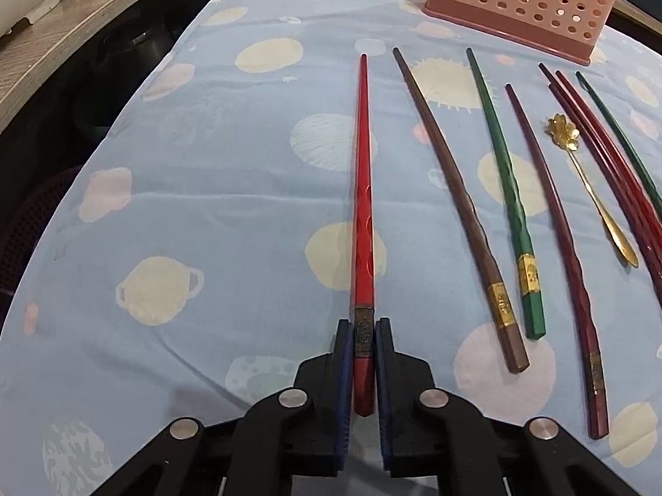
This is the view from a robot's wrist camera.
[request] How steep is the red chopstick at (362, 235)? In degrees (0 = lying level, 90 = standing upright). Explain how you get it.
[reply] Ends: upper (362, 54); lower (363, 416)
Axis, lower to upper (right, down, forward): x=0.05, y=-0.84, z=0.54
Up: x=-0.02, y=-0.50, z=-0.87
Result: 3°
